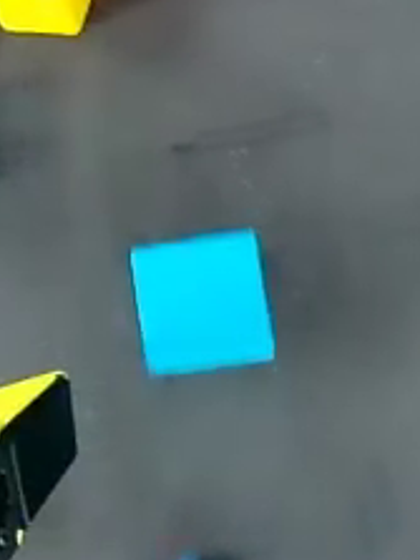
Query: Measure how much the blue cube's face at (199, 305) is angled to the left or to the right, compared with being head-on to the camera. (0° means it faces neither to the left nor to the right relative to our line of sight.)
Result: to the left by 7°
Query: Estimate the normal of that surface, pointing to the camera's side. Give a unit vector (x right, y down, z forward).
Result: (-0.10, -0.03, -0.99)
